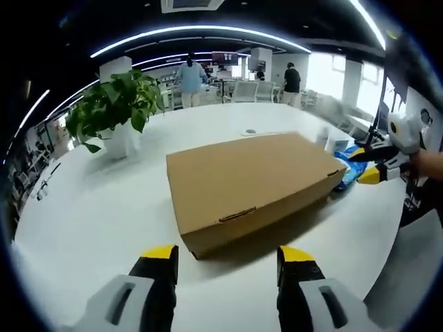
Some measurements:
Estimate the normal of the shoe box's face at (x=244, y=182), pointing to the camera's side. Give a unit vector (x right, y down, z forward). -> [-0.03, -0.81, -0.58]
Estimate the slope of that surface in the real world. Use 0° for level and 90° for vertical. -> 0°
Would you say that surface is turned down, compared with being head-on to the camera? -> nope
